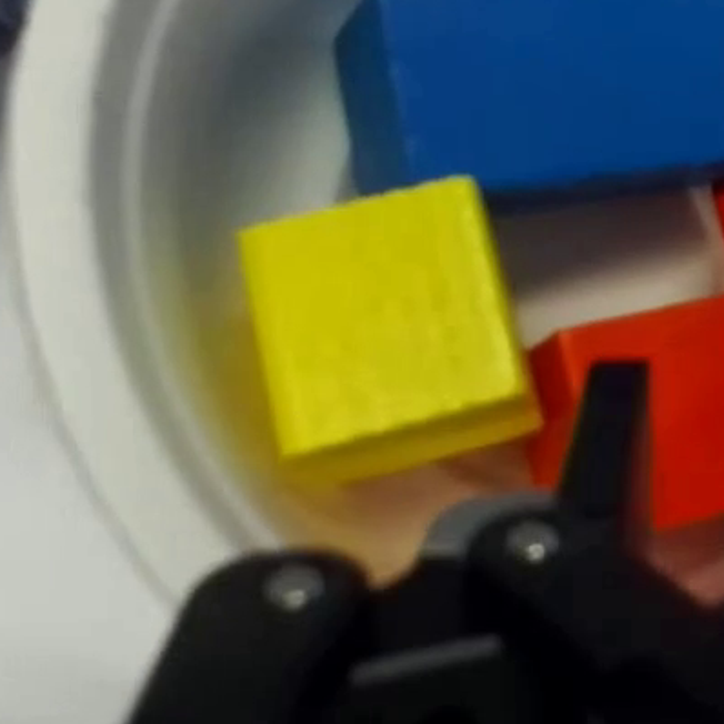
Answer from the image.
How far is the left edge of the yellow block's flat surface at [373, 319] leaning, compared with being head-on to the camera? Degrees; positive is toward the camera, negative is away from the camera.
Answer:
-5
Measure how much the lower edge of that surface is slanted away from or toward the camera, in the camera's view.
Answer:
11 degrees toward the camera
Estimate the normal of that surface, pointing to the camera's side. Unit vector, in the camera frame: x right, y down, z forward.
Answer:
x=-0.09, y=-0.16, z=-0.98
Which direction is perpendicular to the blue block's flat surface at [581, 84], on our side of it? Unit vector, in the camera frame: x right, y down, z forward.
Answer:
x=0.16, y=-0.13, z=-0.98
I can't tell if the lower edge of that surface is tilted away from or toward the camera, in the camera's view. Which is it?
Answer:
toward the camera
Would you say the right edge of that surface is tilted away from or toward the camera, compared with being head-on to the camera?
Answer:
away from the camera
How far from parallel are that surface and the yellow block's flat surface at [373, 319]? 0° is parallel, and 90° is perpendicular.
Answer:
14 degrees
